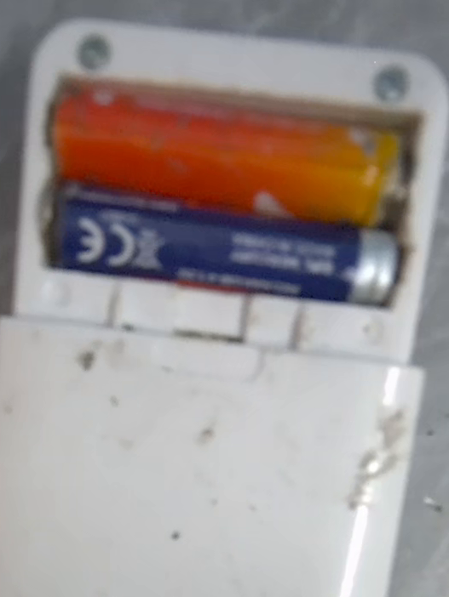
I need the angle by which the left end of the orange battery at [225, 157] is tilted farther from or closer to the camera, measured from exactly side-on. 0 deg.
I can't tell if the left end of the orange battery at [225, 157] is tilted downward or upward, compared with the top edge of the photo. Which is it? Up.
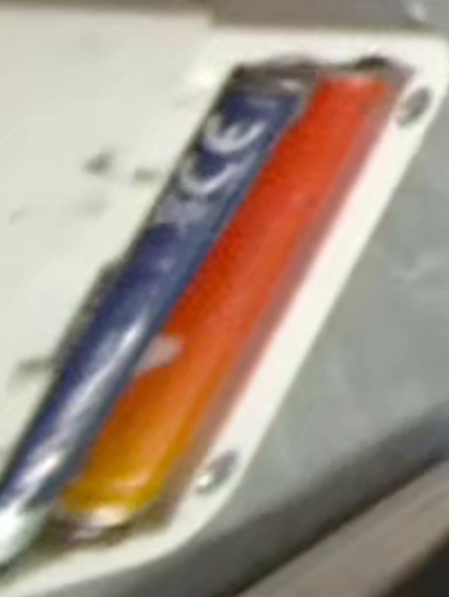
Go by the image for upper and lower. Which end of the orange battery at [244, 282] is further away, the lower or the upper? Lower.
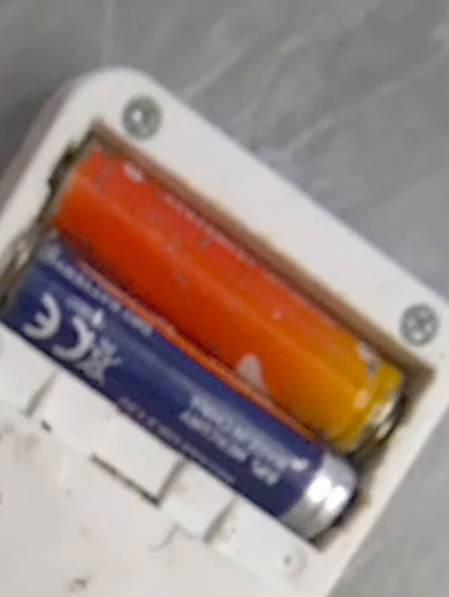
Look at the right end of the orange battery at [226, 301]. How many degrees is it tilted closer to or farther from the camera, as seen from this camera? Farther by 7 deg.
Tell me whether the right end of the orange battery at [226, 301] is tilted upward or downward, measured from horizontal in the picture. Down.
